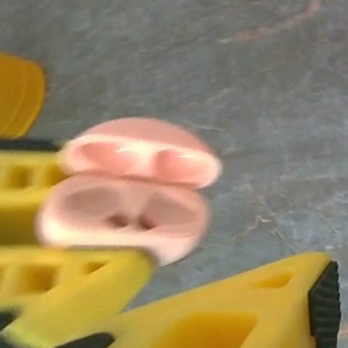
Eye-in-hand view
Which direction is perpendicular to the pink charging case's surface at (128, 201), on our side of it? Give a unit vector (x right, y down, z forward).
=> [0.24, -0.49, -0.84]
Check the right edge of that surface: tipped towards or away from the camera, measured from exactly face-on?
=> Away.
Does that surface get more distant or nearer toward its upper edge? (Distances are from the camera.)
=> More distant.
